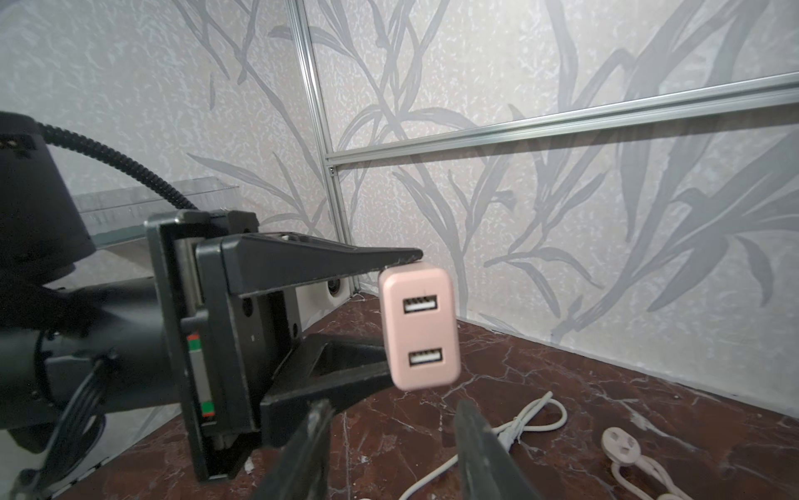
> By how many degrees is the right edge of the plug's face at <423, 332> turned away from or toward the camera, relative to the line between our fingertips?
0°
